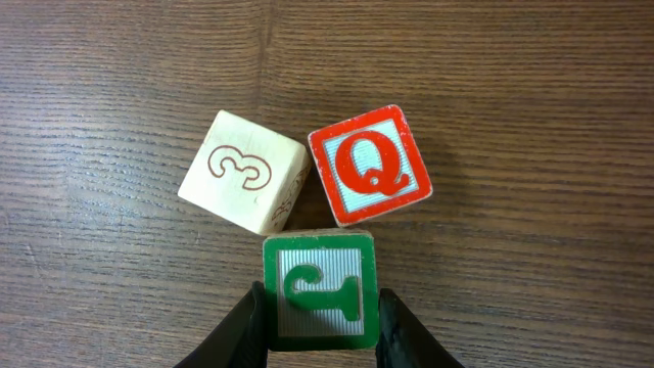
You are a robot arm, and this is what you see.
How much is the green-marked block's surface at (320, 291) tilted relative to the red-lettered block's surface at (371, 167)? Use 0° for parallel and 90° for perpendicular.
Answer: 2°
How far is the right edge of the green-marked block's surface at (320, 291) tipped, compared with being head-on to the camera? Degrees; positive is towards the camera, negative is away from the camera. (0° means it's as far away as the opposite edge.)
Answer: 3
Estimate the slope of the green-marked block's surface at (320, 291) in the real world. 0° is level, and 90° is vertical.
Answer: 2°
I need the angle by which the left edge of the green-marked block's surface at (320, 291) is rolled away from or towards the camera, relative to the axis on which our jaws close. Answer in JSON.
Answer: {"direction": "away", "degrees": 2}
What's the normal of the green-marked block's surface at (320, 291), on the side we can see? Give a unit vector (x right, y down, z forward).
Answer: (-0.03, -0.16, -0.99)
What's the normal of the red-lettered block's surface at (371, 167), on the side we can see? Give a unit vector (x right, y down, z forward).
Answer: (-0.05, -0.14, -0.99)
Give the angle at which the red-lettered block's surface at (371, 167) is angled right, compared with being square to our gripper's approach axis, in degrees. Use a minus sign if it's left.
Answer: -4
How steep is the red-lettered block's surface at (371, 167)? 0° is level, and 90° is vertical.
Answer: 0°
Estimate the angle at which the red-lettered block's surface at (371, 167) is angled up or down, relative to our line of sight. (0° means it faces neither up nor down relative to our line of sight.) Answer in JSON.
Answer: {"direction": "up", "degrees": 11}
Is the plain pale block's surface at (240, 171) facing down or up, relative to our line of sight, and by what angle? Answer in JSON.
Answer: {"direction": "up", "degrees": 9}
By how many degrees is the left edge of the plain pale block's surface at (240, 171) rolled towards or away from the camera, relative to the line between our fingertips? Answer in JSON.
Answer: {"direction": "away", "degrees": 3}
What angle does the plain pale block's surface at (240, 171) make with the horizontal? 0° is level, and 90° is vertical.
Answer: 1°
